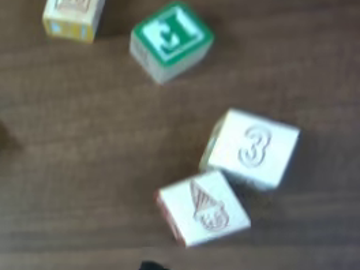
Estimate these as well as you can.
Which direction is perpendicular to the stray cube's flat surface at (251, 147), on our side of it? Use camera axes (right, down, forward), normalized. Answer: (0.12, -0.15, -0.98)
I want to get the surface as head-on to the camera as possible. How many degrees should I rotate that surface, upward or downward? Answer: Turn it 8 degrees down
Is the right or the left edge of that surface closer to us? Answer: Left
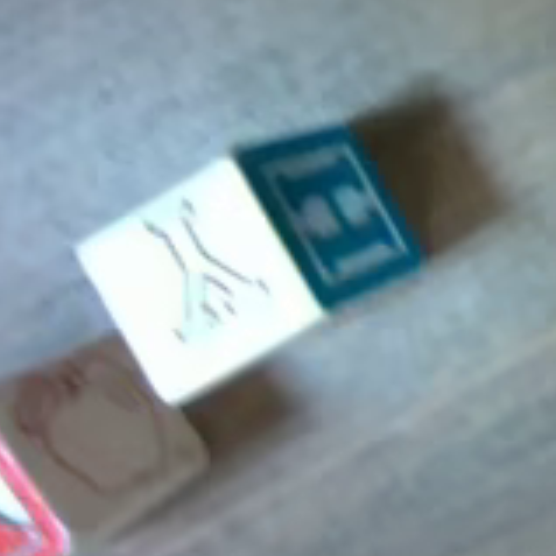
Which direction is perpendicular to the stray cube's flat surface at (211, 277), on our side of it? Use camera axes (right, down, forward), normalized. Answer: (-0.56, 0.26, -0.79)
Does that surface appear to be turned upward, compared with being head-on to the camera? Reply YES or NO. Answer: NO
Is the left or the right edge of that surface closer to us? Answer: Right
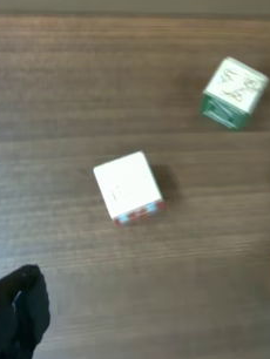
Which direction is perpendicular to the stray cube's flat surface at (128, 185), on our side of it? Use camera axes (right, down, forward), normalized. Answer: (-0.07, -0.25, -0.97)
